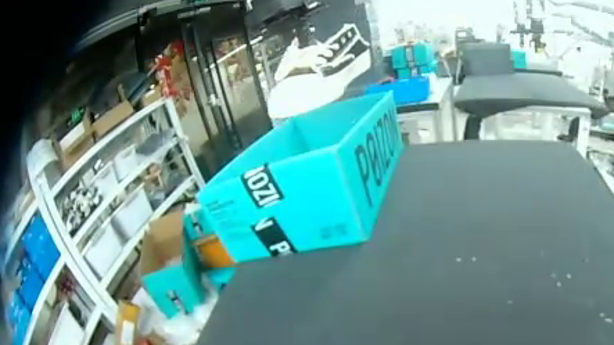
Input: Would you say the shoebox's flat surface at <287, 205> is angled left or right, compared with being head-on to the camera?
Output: left
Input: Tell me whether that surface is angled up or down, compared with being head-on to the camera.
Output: down
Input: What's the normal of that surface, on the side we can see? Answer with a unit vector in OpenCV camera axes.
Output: (-0.36, 0.44, -0.82)
